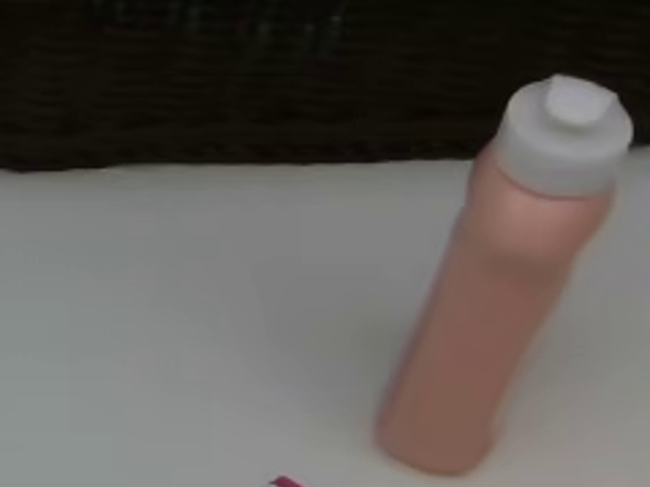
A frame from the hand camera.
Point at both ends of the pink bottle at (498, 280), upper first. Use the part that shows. (592, 82) and (410, 466)
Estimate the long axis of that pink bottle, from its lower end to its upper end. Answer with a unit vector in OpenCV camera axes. (0.27, -0.79, -0.55)
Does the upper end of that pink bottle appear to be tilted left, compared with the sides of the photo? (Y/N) N
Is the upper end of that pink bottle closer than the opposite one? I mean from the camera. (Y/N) Y
